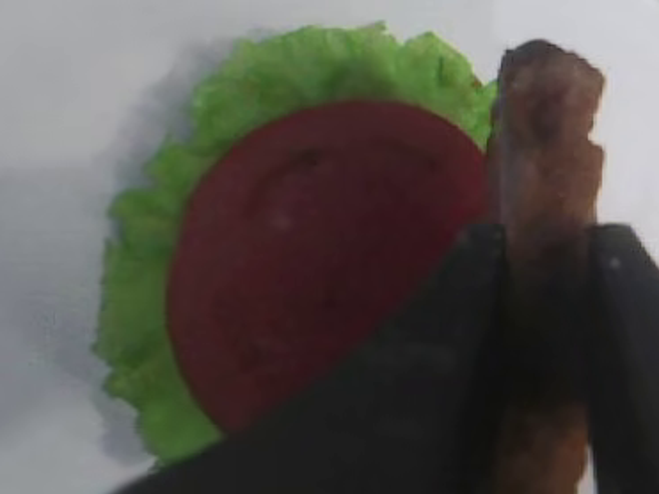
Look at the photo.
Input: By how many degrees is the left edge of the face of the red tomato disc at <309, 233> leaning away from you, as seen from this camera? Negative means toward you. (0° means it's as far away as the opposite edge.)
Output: -6
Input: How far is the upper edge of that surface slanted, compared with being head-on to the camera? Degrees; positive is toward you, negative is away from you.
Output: -2
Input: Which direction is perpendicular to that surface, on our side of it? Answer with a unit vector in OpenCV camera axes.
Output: [0.12, -0.01, -0.99]
